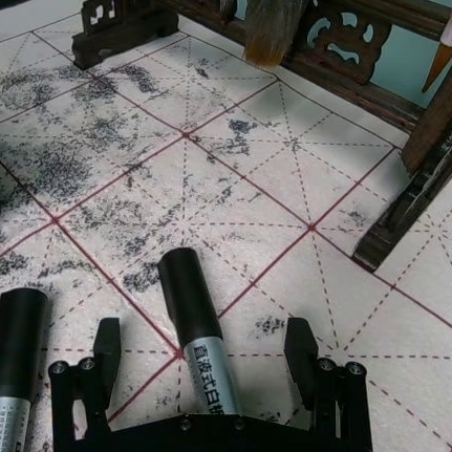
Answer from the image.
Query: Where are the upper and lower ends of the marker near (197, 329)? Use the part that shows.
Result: (172, 250) and (224, 418)
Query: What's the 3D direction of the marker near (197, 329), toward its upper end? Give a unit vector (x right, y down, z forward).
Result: (-0.33, -0.79, 0.52)
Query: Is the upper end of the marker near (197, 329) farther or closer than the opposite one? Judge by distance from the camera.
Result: Farther
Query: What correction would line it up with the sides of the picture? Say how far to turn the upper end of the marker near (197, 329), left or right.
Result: Turn it 17 degrees right
